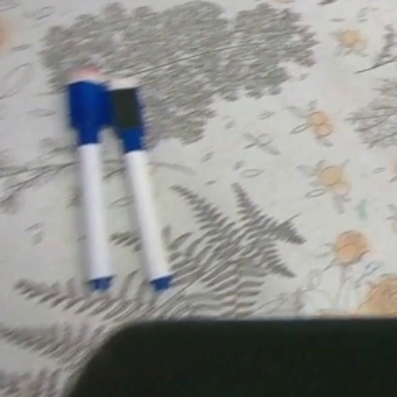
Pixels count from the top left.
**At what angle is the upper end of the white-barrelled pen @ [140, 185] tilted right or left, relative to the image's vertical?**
left by 11°

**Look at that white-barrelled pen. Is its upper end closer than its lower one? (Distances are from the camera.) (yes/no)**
no

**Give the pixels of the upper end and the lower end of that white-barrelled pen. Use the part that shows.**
[120, 79] and [161, 290]

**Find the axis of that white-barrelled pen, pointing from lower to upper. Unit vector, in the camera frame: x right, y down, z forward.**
x=-0.20, y=-0.95, z=0.23

